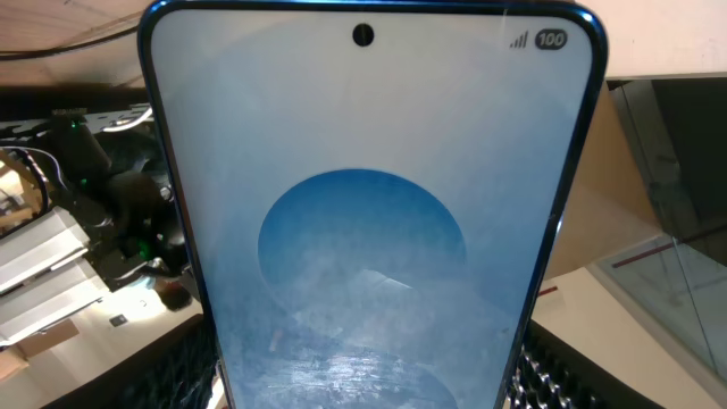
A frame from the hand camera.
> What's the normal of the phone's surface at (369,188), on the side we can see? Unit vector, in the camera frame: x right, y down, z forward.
(-0.03, 0.42, -0.91)
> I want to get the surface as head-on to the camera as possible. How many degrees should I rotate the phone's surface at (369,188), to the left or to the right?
Turn it 1 deg right
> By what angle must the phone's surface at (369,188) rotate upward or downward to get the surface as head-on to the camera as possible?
Turn it 22 deg up
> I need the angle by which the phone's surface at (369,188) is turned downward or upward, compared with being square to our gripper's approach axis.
1 deg up
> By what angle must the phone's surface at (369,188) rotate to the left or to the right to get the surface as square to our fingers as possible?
Turn it 1 deg right
